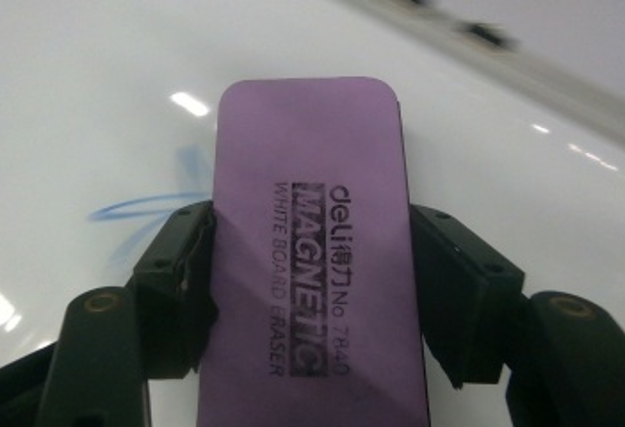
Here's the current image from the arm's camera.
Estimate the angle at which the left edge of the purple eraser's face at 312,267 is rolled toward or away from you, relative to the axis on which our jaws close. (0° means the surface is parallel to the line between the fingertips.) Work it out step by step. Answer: Normal (right, down, forward): (0.04, -0.25, -0.97)
Line between the fingertips: (0.99, 0.01, 0.11)
Result: Away from me by 4 degrees.
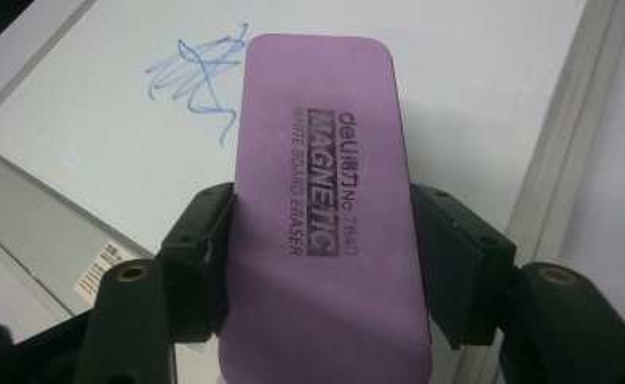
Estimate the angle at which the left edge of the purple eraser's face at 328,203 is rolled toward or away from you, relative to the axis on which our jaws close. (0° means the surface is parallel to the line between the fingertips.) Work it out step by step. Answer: Normal (right, down, forward): (0.04, -0.39, -0.92)
Line between the fingertips: (1.00, 0.01, 0.08)
Result: Away from me by 2 degrees.
